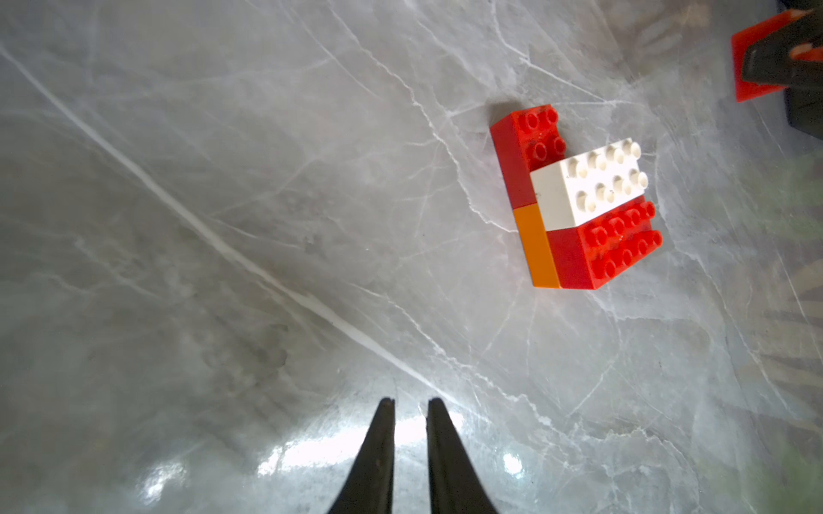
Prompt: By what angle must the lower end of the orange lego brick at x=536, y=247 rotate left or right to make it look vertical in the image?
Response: turn it left by 17 degrees

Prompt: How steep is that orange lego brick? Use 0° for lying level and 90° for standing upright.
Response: 4 degrees

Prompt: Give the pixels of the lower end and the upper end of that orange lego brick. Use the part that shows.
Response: x=549, y=290 and x=523, y=205

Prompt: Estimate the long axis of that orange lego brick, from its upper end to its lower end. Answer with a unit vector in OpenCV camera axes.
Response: x=0.32, y=0.95, z=0.02

